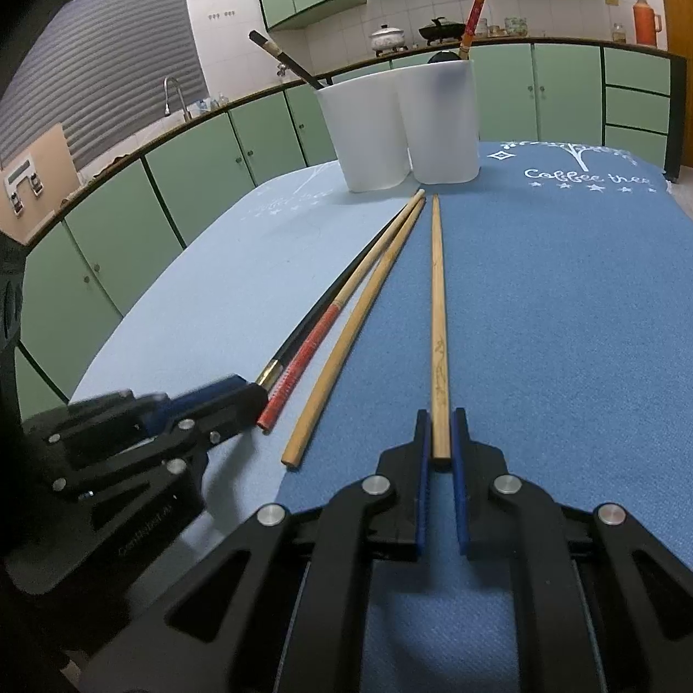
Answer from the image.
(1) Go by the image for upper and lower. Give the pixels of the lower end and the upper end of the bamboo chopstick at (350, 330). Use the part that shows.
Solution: (288, 466) and (422, 200)
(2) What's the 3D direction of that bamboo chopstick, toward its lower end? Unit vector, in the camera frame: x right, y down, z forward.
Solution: x=-0.37, y=0.74, z=-0.56
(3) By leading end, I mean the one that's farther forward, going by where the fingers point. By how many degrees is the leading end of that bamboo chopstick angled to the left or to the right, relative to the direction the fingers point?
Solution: 13 deg right
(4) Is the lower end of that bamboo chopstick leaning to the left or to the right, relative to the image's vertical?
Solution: Left
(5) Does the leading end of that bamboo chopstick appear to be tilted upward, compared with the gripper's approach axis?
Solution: Yes
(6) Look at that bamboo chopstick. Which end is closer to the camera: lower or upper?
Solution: Lower
